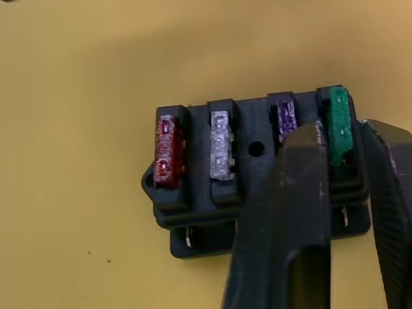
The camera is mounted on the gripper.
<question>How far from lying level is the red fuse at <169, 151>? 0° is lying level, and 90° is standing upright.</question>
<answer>4°</answer>
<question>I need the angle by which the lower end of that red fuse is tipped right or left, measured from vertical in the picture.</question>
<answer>Left by 1°</answer>
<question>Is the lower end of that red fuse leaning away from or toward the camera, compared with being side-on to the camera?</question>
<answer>Toward</answer>
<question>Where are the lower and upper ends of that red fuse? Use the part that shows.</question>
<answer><168, 189> and <170, 115></answer>
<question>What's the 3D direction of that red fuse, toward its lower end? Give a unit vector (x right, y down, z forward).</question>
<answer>x=0.04, y=0.93, z=-0.35</answer>
